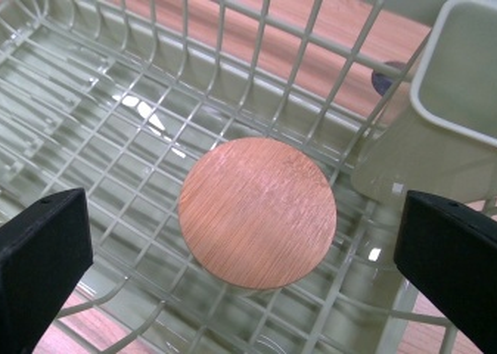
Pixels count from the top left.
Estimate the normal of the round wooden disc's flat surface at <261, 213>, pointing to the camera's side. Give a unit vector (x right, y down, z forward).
(0.08, -0.39, -0.92)
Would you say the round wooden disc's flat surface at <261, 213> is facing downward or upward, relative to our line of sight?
Upward
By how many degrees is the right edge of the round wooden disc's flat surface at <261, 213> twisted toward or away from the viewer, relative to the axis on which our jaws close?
2° toward the viewer
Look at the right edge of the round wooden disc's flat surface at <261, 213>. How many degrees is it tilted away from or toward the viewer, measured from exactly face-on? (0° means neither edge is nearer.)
7° away from the viewer
